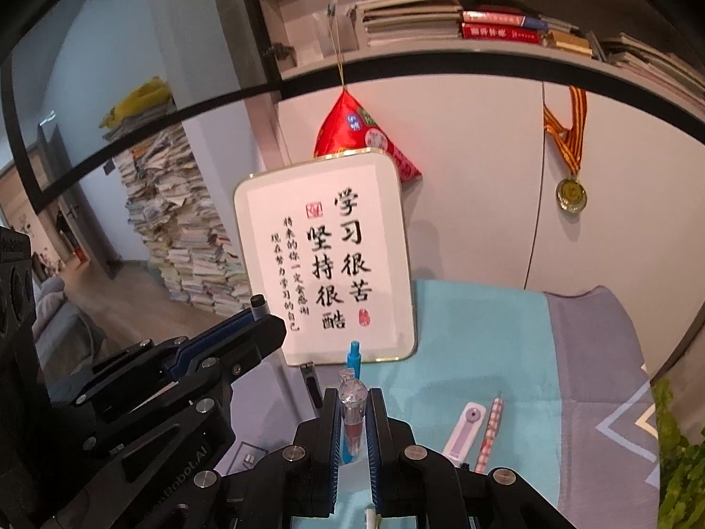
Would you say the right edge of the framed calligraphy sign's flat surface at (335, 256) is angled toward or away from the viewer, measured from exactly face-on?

Toward the viewer.

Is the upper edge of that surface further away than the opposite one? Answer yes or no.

No.

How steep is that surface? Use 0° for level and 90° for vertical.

65°.

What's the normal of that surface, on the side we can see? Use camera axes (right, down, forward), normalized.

x=-0.15, y=0.17, z=-0.97

